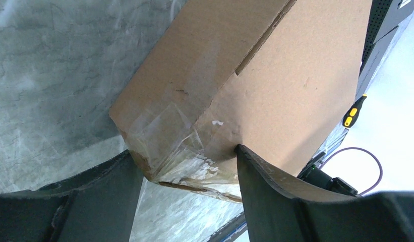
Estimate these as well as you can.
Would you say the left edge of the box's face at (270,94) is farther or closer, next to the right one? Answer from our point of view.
closer
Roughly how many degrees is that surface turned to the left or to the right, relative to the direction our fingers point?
39 degrees right
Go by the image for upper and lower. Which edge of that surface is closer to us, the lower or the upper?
upper
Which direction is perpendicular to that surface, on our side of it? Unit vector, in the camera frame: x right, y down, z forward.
(0.64, 0.50, -0.59)
